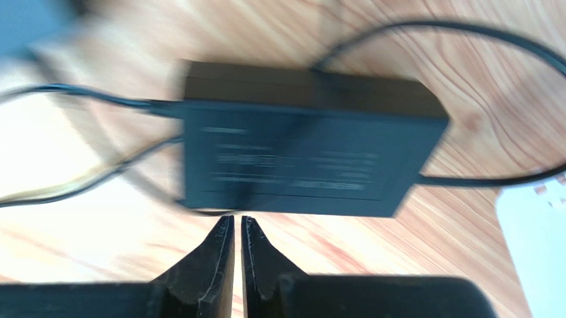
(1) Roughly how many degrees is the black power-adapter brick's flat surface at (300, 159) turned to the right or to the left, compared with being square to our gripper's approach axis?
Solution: left by 1°
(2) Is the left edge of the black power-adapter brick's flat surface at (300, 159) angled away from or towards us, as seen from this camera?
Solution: towards
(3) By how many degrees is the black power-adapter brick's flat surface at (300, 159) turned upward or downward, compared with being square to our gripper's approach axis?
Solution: up by 9°
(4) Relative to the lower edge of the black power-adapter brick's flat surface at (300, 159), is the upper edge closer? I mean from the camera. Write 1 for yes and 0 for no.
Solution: 1
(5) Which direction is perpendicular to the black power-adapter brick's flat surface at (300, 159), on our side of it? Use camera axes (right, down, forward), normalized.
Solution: [0.09, 0.61, -0.79]
